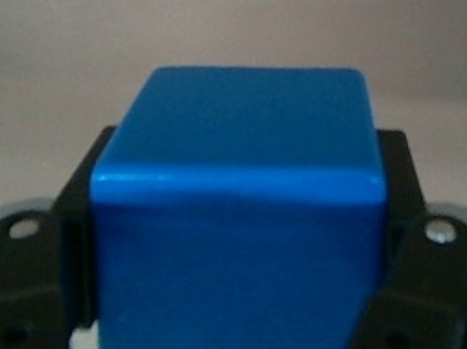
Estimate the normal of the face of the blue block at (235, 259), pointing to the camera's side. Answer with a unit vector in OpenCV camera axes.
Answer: (-0.10, 0.46, -0.88)
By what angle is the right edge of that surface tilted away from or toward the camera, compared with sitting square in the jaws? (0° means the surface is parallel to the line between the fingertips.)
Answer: Toward by 1°
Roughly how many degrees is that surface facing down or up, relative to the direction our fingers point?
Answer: Down by 1°
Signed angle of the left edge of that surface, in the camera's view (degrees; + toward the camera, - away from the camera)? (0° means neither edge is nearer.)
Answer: -6
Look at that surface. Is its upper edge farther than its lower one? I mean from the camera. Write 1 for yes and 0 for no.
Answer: 0
